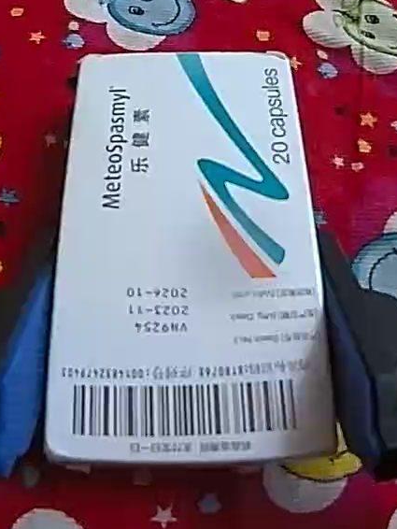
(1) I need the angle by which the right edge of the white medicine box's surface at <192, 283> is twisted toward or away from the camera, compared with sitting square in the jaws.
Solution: Away by 1°.
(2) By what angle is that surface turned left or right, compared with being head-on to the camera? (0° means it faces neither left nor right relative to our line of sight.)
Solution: Right by 2°.
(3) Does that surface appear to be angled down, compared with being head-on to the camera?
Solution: No.
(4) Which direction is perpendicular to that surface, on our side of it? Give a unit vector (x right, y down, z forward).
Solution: [0.04, -0.40, -0.92]
